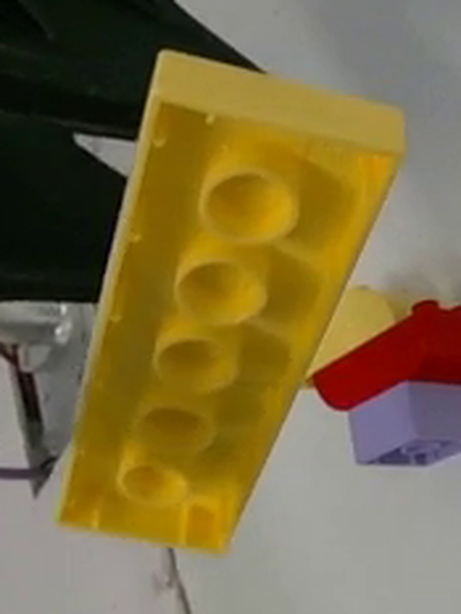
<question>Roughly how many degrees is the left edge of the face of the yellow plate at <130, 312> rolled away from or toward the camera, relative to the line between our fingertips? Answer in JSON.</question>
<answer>{"direction": "away", "degrees": 3}</answer>
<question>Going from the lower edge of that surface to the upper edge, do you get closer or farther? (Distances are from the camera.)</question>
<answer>Closer.</answer>
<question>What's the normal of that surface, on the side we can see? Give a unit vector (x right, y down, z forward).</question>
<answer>(-0.06, 0.69, -0.72)</answer>
